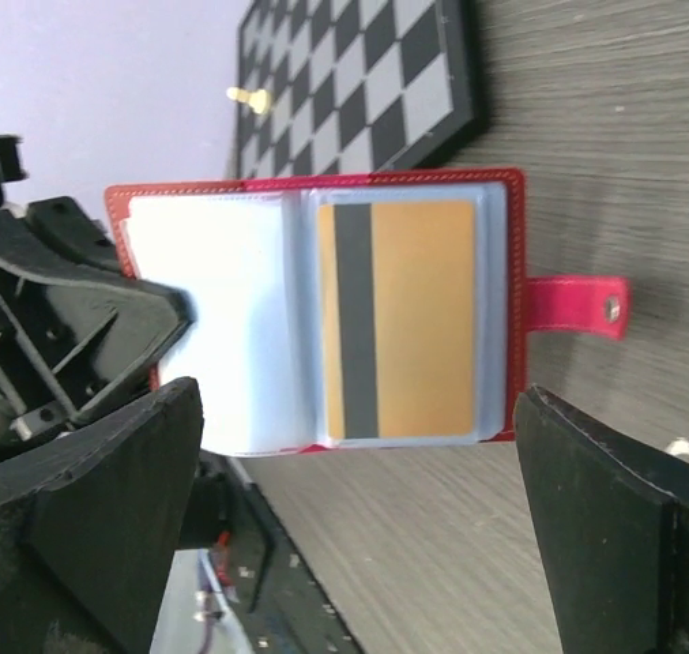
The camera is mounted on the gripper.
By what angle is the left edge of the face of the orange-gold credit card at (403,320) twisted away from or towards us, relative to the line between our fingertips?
Away by 4 deg
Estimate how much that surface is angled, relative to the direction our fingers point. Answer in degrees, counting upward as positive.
38
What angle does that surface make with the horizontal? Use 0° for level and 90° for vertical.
57 deg
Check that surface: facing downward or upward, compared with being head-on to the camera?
Down
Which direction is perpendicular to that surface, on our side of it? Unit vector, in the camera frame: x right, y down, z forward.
(-0.10, 0.21, -0.97)
